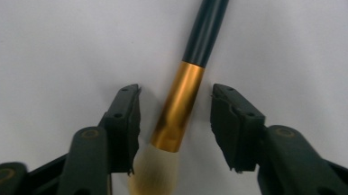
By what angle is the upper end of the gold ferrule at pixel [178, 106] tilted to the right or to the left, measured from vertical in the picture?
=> To the right by 19°
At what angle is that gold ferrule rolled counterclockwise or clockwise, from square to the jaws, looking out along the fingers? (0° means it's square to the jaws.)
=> Clockwise by 18°
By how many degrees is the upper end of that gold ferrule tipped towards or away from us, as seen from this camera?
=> Towards us by 10°
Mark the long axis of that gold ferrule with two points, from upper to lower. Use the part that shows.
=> [193, 64] and [163, 149]
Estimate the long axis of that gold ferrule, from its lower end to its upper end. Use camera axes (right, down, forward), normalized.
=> x=0.32, y=-0.94, z=-0.13
